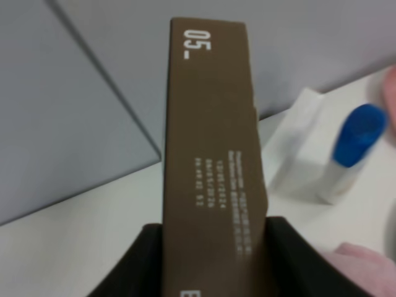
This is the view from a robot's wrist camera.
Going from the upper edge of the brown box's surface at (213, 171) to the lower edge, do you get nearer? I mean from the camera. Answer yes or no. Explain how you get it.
Normal (right, down, forward): (0.14, -0.46, -0.88)
Result: yes

